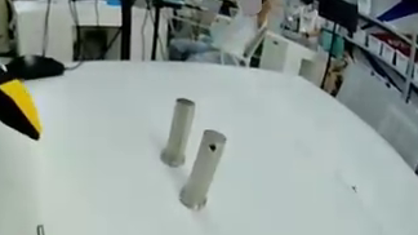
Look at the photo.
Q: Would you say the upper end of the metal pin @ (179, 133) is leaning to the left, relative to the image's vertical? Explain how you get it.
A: Ends: upper (187, 99); lower (170, 166)
Result: Nope
